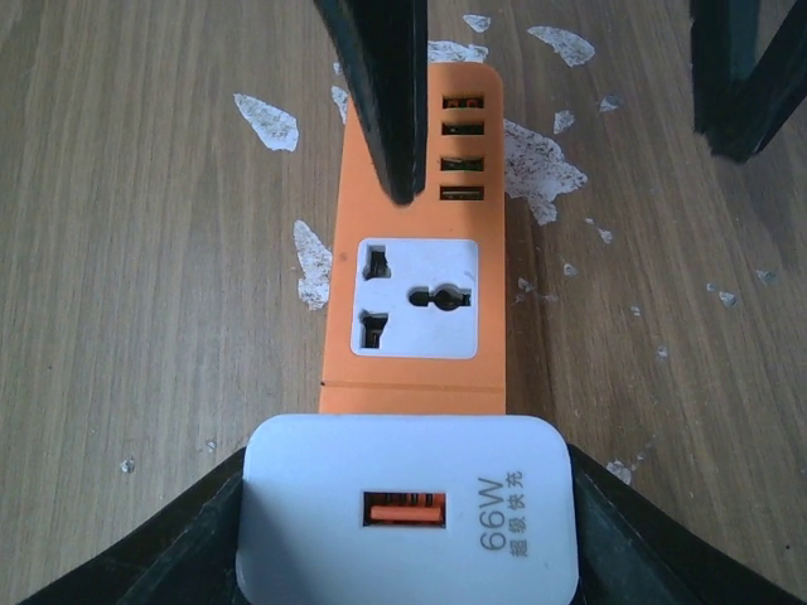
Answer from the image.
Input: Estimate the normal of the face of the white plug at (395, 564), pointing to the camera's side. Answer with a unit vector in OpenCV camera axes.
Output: [-0.05, -0.24, -0.97]
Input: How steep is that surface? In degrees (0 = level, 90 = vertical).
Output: 3 deg
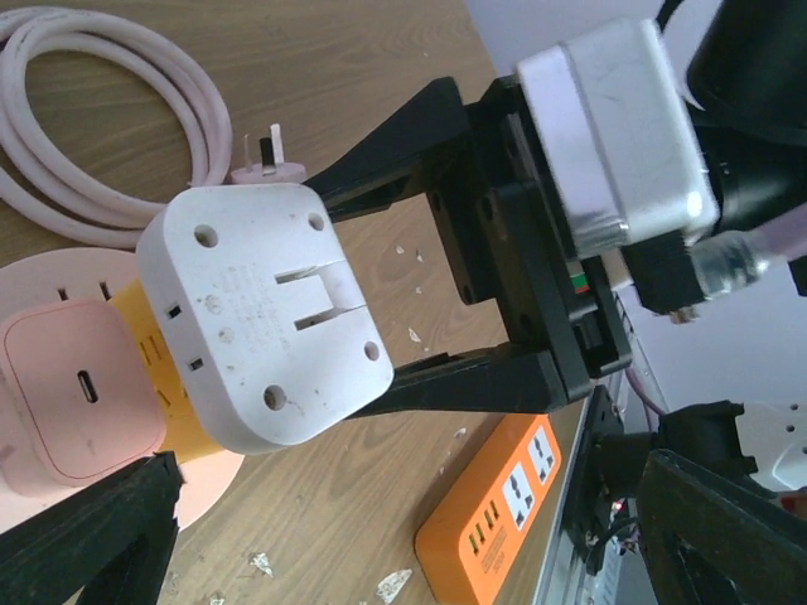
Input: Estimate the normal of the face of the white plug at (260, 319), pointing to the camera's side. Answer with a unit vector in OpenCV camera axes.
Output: [0.74, -0.34, -0.59]
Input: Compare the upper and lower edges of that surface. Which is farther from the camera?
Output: upper
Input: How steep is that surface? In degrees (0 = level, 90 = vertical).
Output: 5 deg
